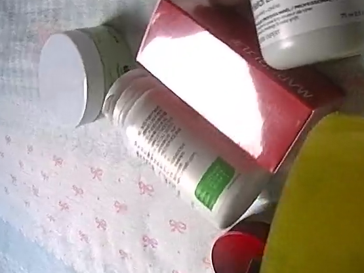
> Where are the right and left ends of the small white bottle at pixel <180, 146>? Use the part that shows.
<250, 206> and <114, 84>
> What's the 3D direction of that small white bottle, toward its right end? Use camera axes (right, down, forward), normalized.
x=0.69, y=0.59, z=-0.42
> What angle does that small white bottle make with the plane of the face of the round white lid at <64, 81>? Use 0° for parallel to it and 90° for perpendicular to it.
2°
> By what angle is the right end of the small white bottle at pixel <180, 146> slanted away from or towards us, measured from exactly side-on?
towards by 25°
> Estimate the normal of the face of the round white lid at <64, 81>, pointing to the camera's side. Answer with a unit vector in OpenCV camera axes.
x=-0.64, y=0.28, z=-0.72
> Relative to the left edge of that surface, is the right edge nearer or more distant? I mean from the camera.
nearer
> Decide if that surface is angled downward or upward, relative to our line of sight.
down
